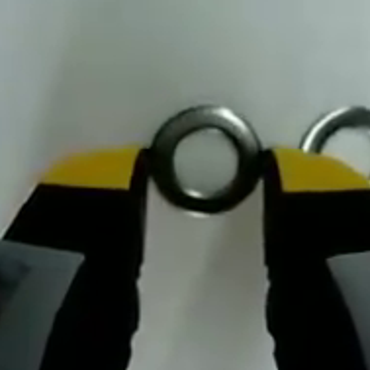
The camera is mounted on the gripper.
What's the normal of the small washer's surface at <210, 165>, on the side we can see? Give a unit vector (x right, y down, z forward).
[-0.05, 0.20, -0.98]
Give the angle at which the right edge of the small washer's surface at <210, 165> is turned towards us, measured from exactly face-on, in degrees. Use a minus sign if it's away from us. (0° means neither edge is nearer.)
0
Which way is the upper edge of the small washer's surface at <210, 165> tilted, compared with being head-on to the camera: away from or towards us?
Towards
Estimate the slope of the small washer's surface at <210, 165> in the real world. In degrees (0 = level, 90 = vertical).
1 degree
